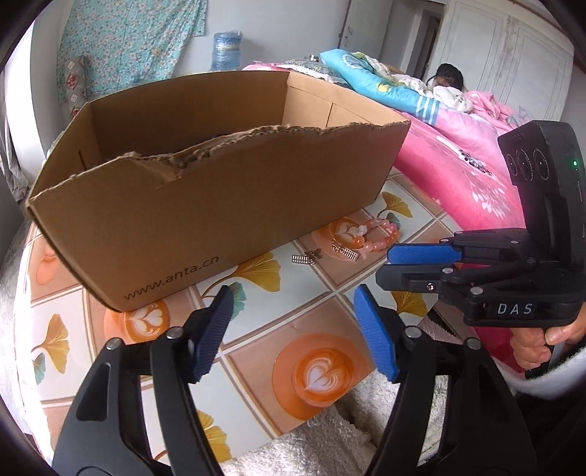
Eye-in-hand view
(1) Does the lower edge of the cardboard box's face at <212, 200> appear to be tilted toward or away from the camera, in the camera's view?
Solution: Away.
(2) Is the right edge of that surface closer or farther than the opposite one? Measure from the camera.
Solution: Farther.
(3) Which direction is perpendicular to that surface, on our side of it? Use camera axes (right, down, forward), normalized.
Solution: [0.57, 0.69, -0.43]
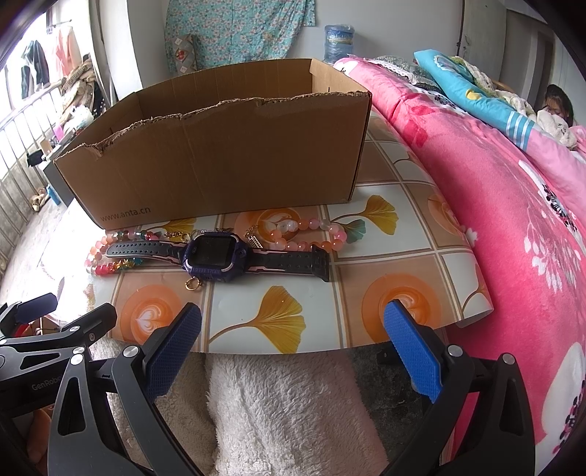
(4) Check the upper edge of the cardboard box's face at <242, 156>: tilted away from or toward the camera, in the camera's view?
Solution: Toward.
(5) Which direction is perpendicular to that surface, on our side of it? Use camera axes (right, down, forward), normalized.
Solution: [0.11, 0.81, -0.58]
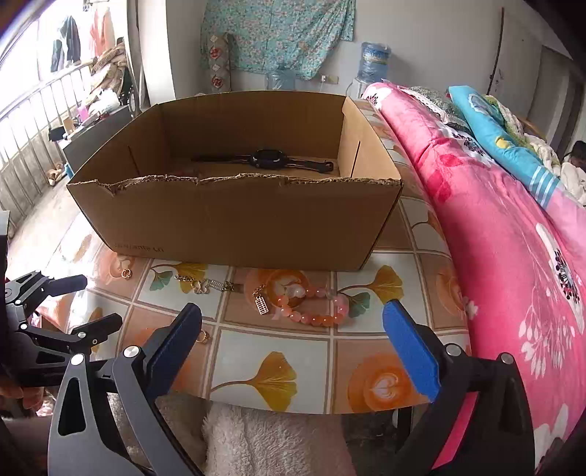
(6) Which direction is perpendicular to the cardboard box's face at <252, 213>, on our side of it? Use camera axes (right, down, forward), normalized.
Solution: [-0.03, 0.79, -0.61]
